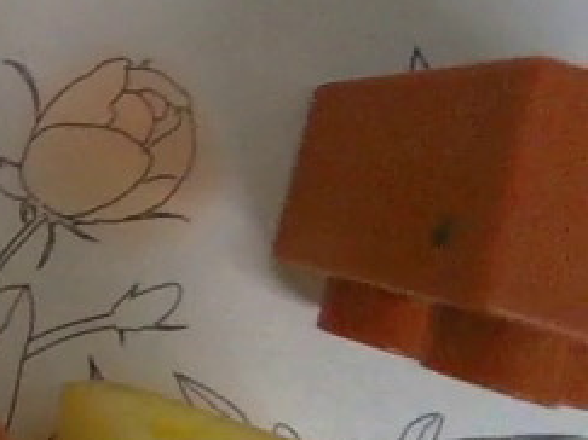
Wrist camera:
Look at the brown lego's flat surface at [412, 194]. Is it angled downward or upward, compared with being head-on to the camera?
up
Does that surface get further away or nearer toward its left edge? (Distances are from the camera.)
further away
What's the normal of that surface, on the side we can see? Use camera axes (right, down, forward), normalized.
[-0.85, -0.27, -0.45]
